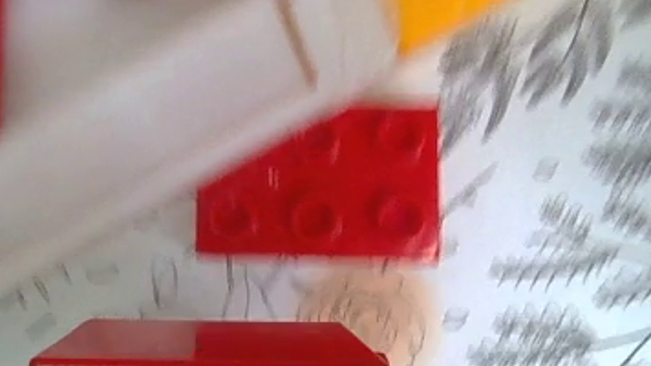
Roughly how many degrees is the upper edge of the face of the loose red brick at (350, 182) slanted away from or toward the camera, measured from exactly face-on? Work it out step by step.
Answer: Normal (right, down, forward): (0.06, -0.12, -0.99)
Result: 7 deg away
